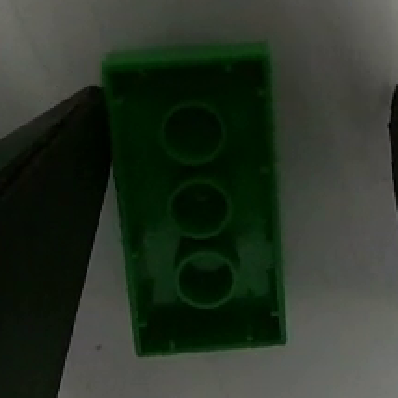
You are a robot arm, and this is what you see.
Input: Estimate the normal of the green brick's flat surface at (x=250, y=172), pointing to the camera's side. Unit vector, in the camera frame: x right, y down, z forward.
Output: x=-0.07, y=0.45, z=-0.89
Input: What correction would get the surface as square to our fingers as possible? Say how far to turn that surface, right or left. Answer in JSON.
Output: {"turn": "left", "degrees": 2}
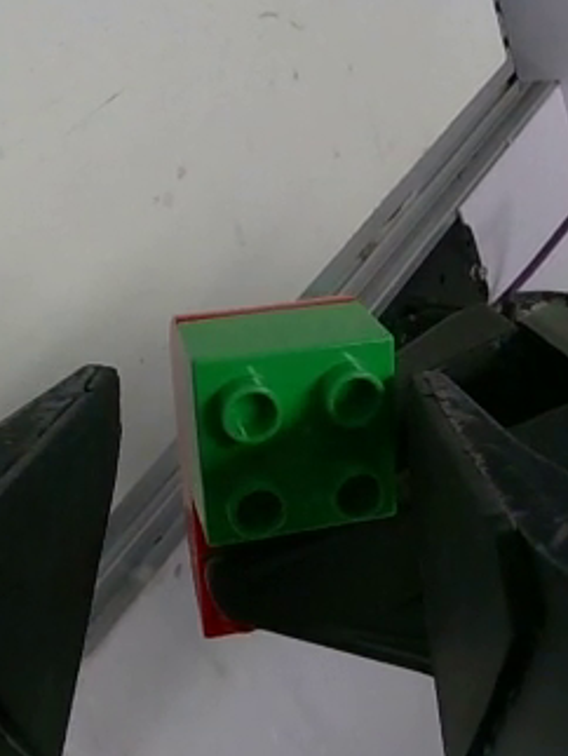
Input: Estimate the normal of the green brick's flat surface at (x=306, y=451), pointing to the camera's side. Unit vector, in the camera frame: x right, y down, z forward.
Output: x=0.19, y=0.37, z=-0.91
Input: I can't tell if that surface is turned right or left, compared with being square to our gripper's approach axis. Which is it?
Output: Right
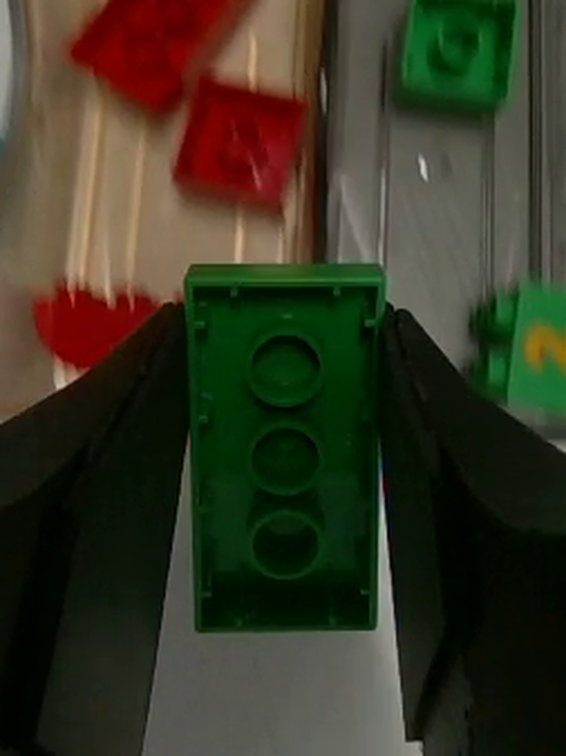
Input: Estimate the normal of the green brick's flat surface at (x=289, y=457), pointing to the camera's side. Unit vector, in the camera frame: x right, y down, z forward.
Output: x=-0.02, y=0.27, z=-0.96
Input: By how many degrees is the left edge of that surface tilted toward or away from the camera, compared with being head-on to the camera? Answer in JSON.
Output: {"direction": "away", "degrees": 1}
